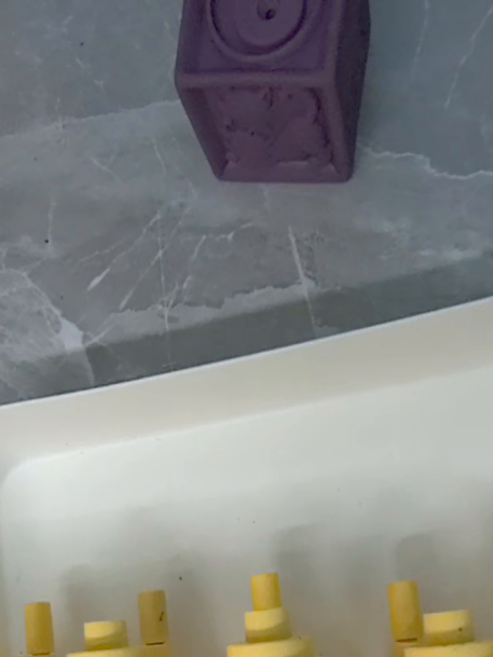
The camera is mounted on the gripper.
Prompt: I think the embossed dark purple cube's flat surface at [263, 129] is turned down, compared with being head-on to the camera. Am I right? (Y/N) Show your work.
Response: Normal (right, down, forward): x=-0.15, y=0.93, z=-0.35
Result: Y

